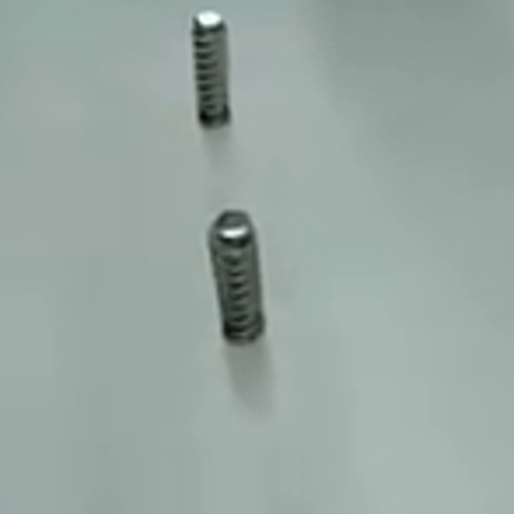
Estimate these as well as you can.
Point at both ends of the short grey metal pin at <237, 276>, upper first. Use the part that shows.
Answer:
<229, 211> and <246, 341>
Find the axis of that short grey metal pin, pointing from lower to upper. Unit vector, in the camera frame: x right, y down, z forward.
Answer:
(-0.06, -0.66, -0.75)
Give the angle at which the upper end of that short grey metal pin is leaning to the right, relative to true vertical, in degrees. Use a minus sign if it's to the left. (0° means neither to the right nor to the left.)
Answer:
-1
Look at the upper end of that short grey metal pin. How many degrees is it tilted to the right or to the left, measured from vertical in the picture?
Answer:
Left by 8 degrees.
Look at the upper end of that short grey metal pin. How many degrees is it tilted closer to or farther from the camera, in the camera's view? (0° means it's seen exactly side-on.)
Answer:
Closer by 51 degrees.
